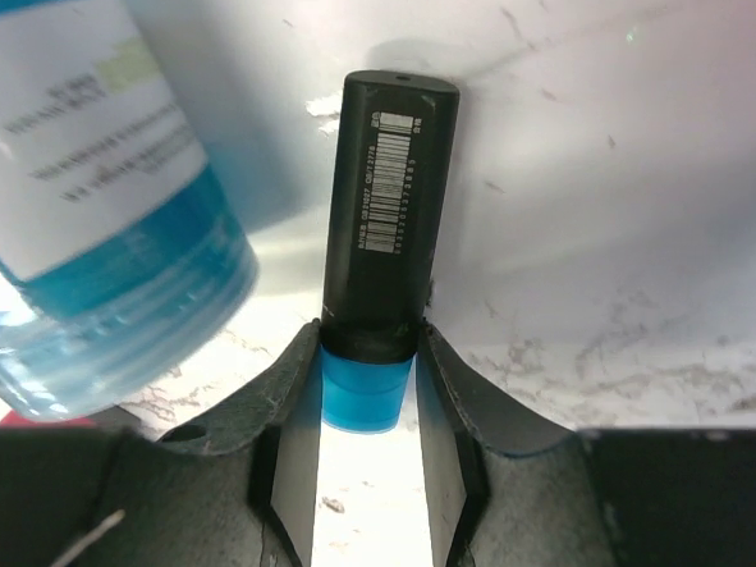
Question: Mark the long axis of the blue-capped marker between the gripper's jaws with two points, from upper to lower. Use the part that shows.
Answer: (407, 73) and (356, 431)

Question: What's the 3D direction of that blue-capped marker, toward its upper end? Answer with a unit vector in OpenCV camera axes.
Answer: (0.12, -0.85, -0.51)

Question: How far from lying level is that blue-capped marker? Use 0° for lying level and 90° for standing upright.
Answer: 7°

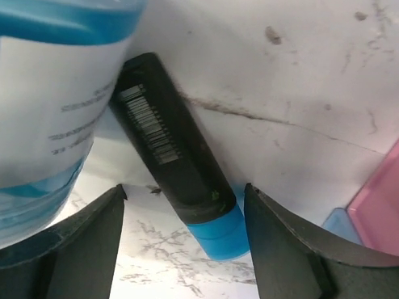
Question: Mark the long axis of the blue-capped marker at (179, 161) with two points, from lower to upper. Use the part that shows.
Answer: (237, 258) and (122, 64)

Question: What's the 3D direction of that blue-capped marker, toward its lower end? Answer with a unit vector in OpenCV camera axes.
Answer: (0.42, 0.77, 0.49)

